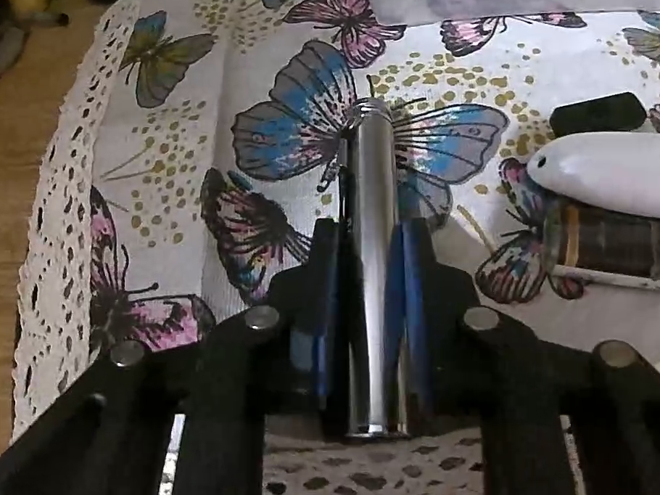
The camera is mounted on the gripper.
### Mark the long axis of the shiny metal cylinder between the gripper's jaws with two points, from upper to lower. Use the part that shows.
column 367, row 99 and column 381, row 438

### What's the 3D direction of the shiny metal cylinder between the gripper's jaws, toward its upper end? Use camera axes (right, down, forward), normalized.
x=0.03, y=-0.83, z=0.56

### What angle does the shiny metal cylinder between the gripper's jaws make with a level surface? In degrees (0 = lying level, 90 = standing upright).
9 degrees

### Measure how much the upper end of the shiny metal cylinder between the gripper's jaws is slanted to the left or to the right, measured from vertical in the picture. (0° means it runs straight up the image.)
2 degrees left

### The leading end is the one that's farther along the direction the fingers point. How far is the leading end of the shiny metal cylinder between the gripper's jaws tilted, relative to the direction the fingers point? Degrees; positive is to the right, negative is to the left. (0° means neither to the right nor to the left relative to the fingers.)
-2

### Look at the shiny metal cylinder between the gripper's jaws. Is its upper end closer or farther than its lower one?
farther

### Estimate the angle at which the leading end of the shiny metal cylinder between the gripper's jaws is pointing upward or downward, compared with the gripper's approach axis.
25 degrees up

